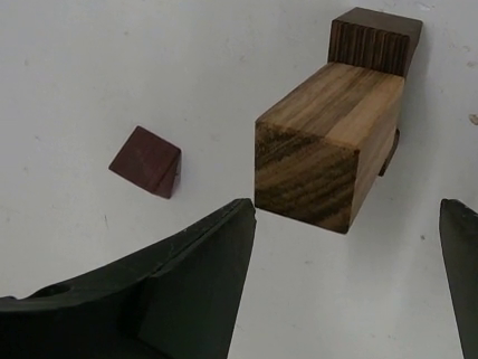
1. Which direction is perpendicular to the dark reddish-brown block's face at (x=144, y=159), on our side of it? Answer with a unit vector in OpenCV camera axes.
[-0.23, -0.11, -0.97]
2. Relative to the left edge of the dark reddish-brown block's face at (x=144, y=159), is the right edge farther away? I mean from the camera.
no
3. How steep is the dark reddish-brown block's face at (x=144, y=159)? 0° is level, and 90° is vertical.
41 deg
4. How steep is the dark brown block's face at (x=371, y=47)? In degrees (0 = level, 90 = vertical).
7 deg
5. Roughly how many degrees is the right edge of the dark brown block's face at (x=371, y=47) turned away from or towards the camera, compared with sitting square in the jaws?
towards the camera by 14 deg
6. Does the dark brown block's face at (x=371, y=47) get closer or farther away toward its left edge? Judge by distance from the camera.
farther away
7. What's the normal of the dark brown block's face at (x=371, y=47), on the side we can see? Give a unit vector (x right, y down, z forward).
[-0.48, 0.39, -0.79]
